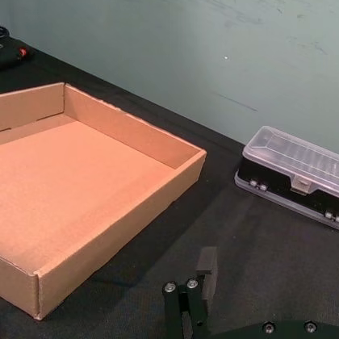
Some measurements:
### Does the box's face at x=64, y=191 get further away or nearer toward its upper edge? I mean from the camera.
further away

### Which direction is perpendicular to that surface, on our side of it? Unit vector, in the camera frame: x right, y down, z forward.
(0.17, -0.81, -0.57)

